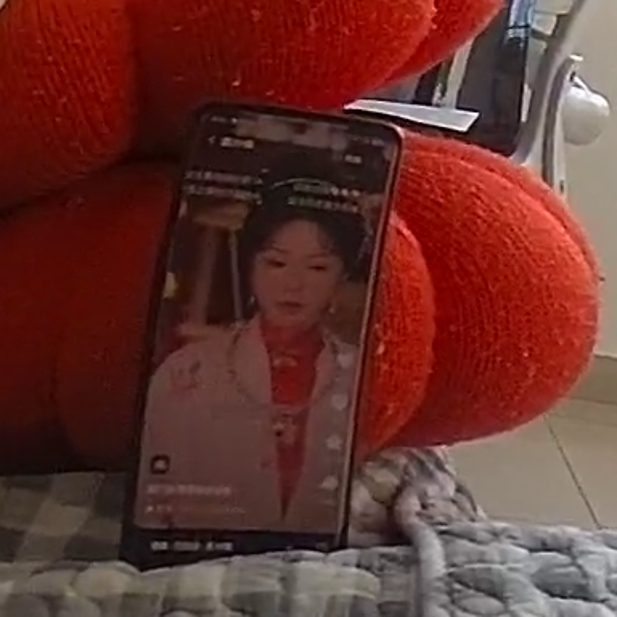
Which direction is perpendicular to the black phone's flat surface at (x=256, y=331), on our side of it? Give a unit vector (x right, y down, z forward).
(0.26, -0.25, -0.93)
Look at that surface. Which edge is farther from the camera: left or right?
right
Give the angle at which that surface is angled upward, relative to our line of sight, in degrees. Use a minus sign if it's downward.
14
